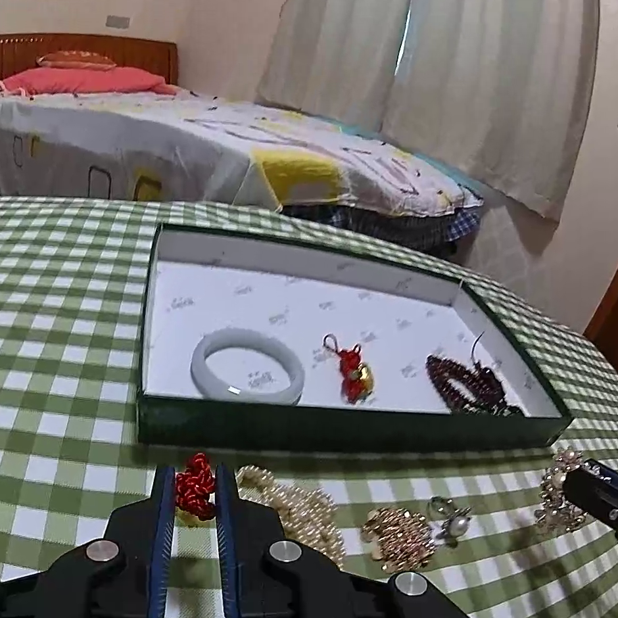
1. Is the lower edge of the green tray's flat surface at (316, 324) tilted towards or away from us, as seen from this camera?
towards
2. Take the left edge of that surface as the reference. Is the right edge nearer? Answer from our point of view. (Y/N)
N
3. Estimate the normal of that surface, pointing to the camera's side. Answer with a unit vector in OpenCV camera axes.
(0.29, -0.83, -0.47)
